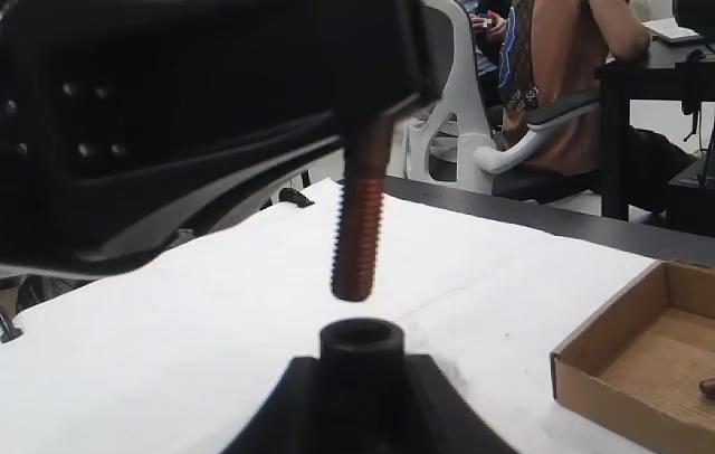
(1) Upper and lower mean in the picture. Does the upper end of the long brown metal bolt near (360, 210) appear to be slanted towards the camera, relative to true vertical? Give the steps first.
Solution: Ends: upper (371, 116); lower (351, 301)
Axis, lower to upper (right, down, forward): x=0.10, y=-0.97, z=-0.20
Up: x=-0.18, y=-0.90, z=-0.39
Result: no
